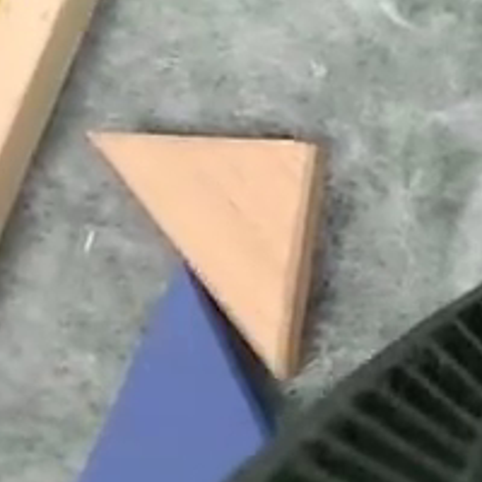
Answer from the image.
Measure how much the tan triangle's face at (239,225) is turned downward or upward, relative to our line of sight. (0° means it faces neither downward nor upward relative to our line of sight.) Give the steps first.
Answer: Normal (right, down, forward): x=-0.31, y=-0.15, z=-0.94
Result: 10° upward
